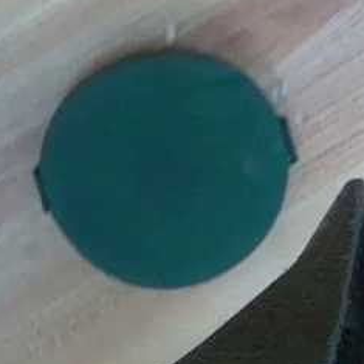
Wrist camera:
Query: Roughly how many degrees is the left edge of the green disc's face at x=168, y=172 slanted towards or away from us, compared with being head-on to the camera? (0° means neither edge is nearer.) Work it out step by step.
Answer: Normal (right, down, forward): x=0.02, y=0.21, z=-0.98
Result: 0°
